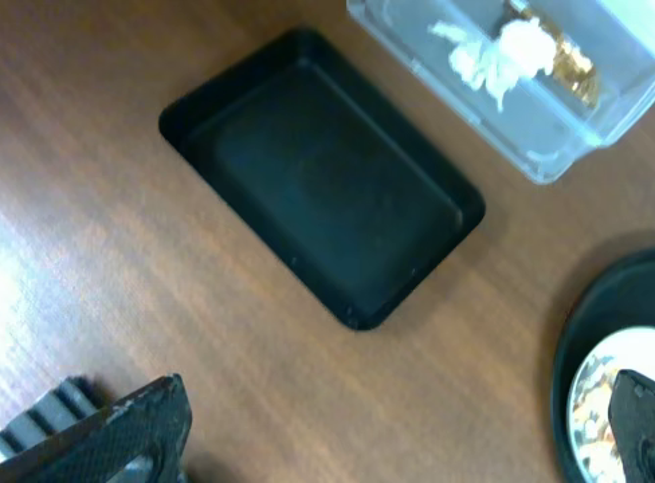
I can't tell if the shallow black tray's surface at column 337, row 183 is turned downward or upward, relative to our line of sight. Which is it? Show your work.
Normal (right, down, forward): (0.05, -0.27, -0.96)
Result: Up
